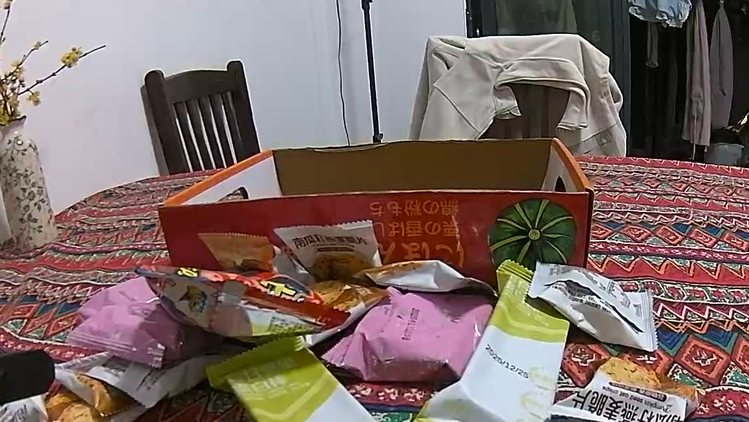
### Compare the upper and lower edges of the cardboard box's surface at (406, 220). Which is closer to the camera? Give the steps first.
Normal (right, down, forward): (-0.23, 0.35, -0.91)
Result: upper

